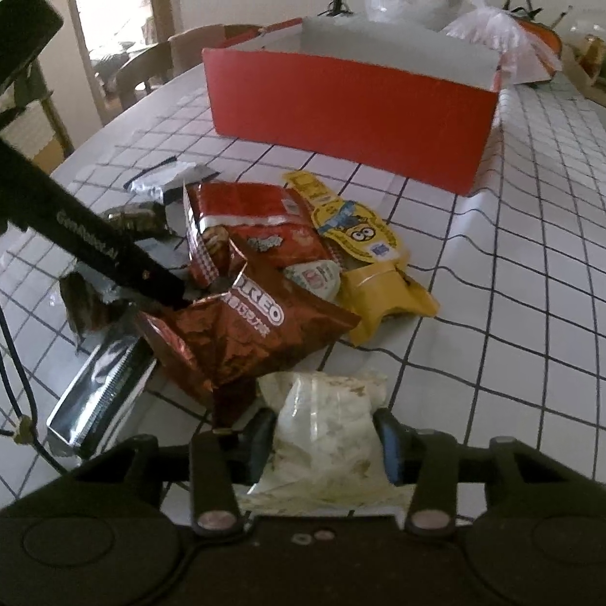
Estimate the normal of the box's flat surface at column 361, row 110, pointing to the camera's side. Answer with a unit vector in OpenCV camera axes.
(-0.45, 0.78, -0.44)

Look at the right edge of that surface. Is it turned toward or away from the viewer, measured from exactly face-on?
toward

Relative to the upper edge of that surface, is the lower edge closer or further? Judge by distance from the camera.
further

